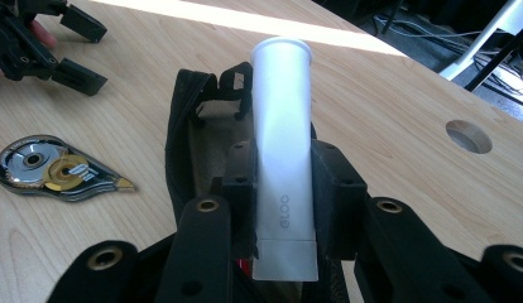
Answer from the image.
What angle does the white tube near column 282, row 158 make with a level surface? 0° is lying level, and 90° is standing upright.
19 degrees

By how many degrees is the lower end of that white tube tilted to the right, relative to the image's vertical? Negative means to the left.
1

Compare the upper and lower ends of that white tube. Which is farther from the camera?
upper

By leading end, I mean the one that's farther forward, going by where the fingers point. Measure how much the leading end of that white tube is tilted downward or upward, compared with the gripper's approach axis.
55 degrees up

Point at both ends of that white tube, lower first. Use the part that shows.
column 284, row 280 and column 280, row 37

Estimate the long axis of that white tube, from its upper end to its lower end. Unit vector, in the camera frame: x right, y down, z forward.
(-0.01, 0.95, -0.31)

